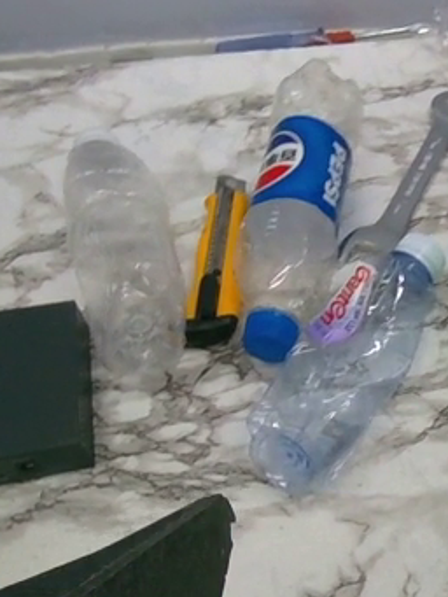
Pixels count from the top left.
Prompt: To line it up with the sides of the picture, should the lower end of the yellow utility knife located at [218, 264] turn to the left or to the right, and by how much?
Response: Turn it 6 deg right.

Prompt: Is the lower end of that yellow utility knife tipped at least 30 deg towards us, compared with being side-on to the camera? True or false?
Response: True.

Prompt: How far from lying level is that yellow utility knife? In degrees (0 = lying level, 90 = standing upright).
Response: 0 deg.

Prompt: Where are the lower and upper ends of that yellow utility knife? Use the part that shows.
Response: [210, 349] and [227, 176]

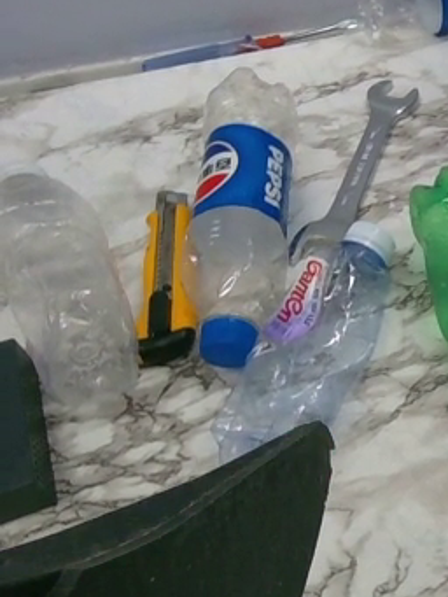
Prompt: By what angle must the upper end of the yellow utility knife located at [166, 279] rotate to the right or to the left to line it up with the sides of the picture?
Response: Turn it 1 deg left.

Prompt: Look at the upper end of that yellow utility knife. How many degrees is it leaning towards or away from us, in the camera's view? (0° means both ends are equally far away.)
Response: 44 deg away.

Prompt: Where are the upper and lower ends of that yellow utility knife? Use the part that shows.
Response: [167, 191] and [164, 365]

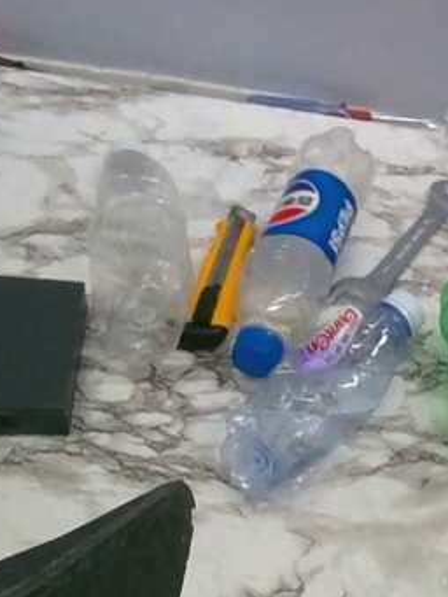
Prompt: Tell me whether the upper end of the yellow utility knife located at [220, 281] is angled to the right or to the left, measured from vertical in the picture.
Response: Right.

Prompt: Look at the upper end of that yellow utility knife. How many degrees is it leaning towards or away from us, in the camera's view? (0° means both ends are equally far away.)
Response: 46 deg away.

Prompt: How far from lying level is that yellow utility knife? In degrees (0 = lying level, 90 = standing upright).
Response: 1 deg.

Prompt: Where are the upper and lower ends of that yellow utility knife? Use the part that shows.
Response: [242, 207] and [198, 354]

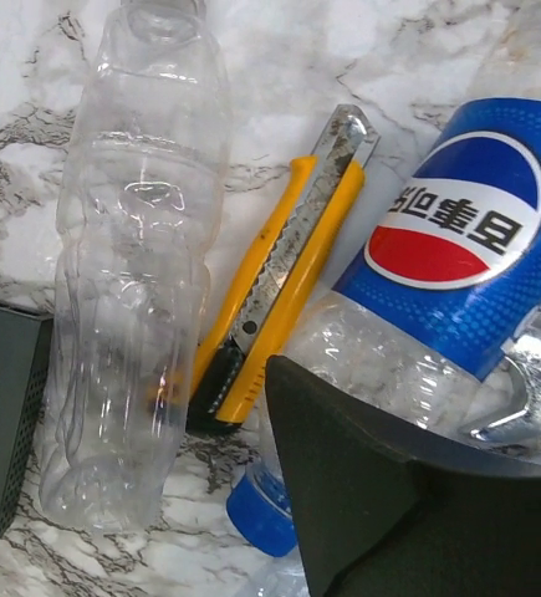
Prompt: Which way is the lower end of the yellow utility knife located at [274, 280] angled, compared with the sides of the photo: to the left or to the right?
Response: Left.

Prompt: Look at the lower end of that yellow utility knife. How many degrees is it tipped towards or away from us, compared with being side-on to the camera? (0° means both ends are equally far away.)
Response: 4 deg towards.

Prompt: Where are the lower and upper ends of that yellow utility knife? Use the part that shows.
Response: [199, 436] and [357, 107]

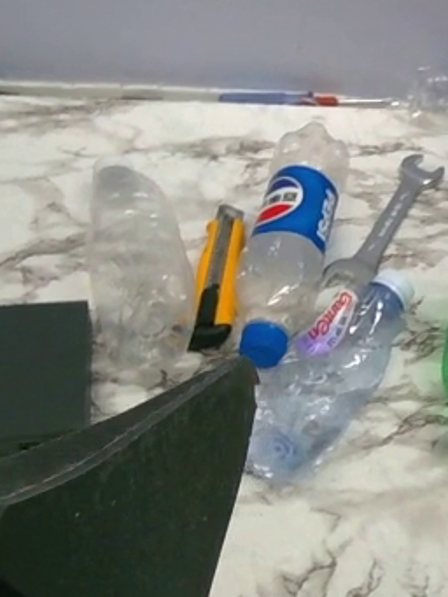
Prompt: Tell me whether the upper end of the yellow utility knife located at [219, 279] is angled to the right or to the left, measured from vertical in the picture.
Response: Right.

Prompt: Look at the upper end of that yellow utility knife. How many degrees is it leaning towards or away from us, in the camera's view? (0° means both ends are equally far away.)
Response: 44 deg away.

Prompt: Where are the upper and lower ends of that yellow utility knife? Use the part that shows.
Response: [230, 206] and [209, 352]

